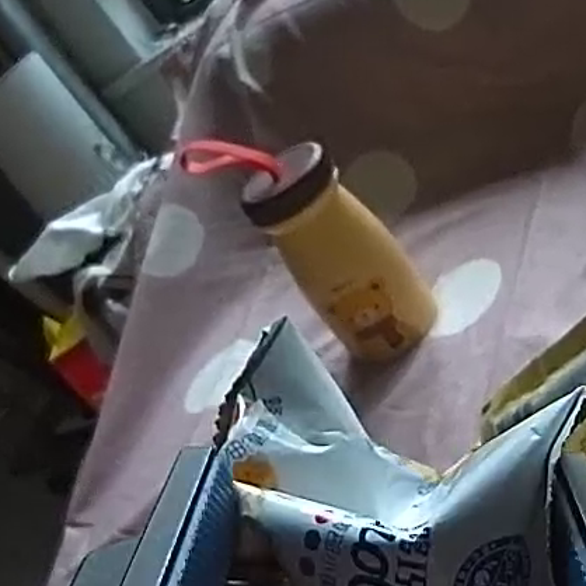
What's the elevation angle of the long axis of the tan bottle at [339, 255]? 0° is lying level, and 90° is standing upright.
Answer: 86 degrees
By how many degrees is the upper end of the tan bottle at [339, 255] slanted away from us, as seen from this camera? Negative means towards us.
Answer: -21
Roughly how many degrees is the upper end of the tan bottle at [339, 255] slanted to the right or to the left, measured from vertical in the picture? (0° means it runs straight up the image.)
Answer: 36 degrees to the left
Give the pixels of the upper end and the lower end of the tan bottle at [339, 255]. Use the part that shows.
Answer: [271, 161] and [408, 349]
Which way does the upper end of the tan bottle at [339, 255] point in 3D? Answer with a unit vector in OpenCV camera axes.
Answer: x=-0.57, y=-0.74, z=-0.36
